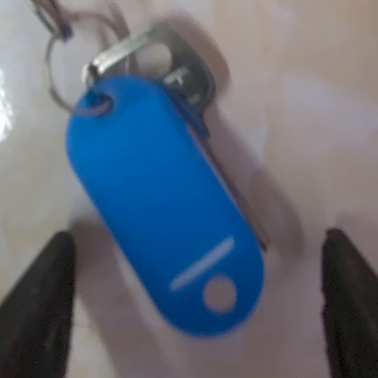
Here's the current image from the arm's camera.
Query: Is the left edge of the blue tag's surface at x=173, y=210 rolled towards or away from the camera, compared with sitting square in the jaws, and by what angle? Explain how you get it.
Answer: Normal (right, down, forward): [0.01, 0.43, -0.90]
Line between the fingertips: [1.00, 0.00, -0.01]
Result: towards by 1 degree
